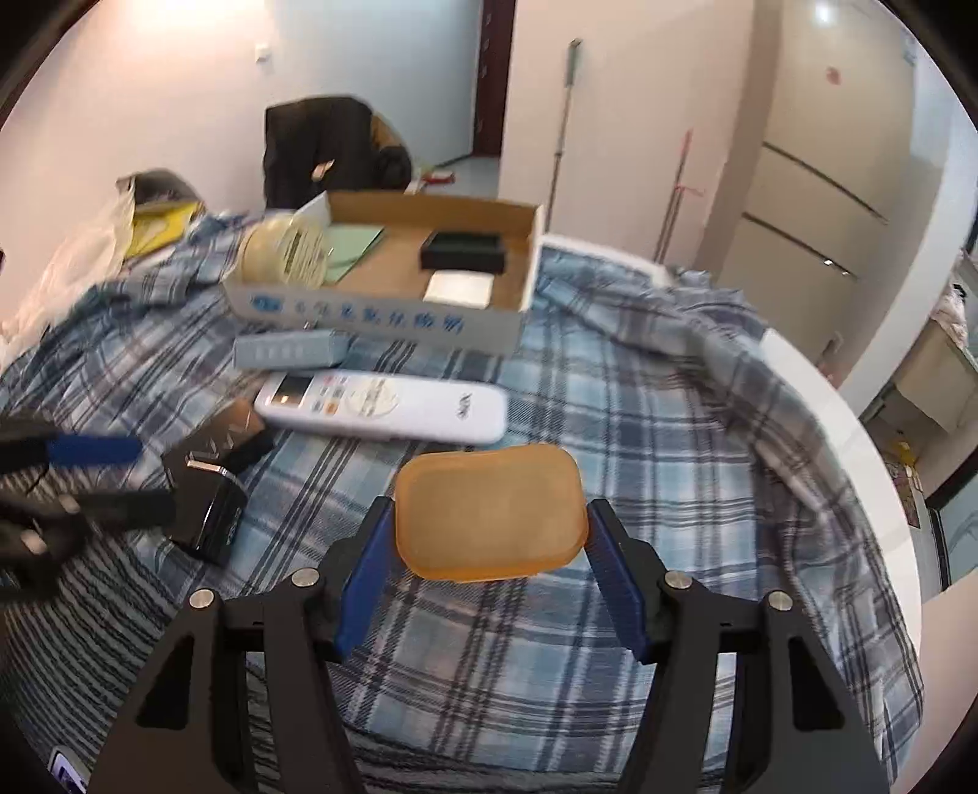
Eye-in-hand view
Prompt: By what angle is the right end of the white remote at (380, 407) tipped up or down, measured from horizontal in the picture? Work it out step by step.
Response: Ends: right (507, 418); left (255, 395)
Result: 5° down

